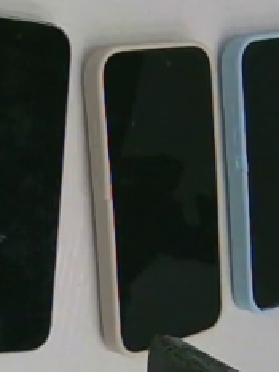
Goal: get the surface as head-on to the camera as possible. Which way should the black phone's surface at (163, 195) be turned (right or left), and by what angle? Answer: turn it 45 degrees left
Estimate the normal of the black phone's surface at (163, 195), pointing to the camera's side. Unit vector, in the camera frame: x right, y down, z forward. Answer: [0.68, 0.02, -0.73]
